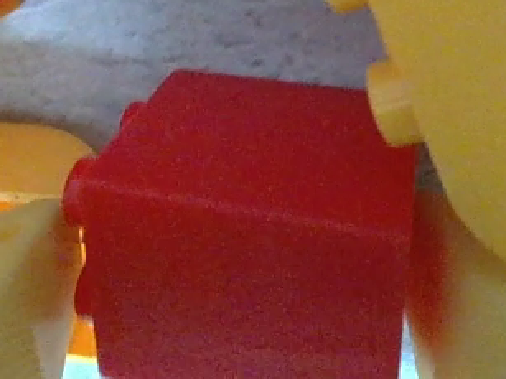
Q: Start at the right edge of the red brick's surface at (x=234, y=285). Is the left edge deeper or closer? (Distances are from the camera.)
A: Deeper.
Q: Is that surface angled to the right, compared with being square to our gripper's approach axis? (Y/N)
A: N
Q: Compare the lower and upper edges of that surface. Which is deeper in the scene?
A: Lower.
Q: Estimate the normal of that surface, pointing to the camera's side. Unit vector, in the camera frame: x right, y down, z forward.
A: x=-0.18, y=0.63, z=-0.76
